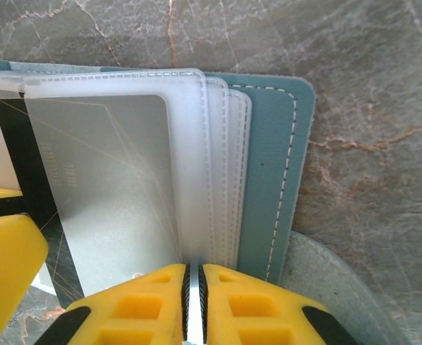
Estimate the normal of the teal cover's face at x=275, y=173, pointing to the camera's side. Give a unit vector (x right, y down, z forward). (-0.21, 0.36, -0.91)
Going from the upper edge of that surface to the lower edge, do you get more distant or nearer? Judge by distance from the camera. More distant
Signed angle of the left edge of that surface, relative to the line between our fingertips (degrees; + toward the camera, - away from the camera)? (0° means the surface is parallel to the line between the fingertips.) -15
